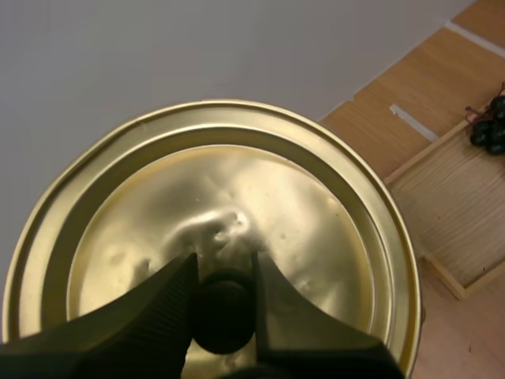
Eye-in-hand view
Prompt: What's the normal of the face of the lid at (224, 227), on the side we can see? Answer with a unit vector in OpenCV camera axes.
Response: [0.04, -0.11, -0.99]

